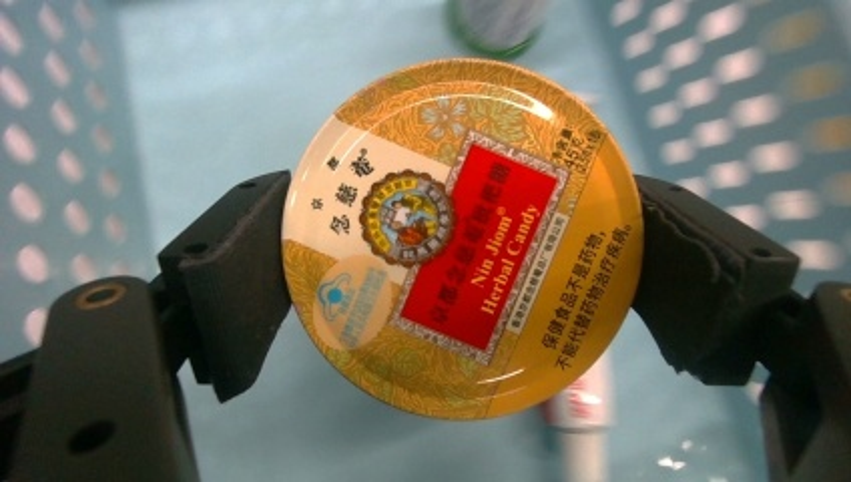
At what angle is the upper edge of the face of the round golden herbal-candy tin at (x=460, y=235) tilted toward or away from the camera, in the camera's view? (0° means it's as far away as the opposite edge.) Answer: 3° toward the camera
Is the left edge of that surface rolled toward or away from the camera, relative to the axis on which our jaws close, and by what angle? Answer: 0°
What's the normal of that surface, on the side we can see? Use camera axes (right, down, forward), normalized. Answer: (0.00, 0.07, -1.00)
